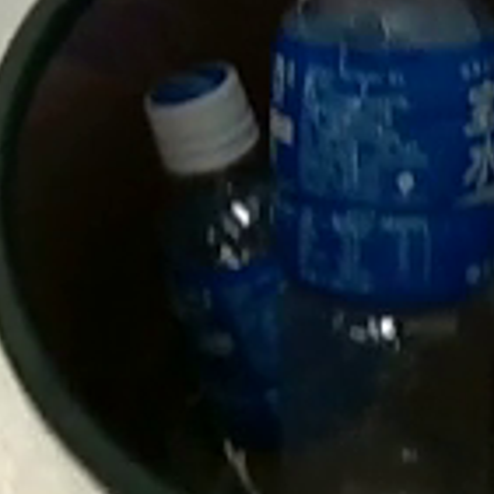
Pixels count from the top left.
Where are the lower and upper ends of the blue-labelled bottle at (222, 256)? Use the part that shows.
(243, 451) and (202, 65)
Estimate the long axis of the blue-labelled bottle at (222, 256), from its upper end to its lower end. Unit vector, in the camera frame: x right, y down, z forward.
x=0.10, y=0.97, z=0.23
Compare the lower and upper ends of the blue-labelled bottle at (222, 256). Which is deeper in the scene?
the lower end
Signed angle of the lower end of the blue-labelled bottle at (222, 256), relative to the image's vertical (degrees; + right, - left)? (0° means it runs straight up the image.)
6
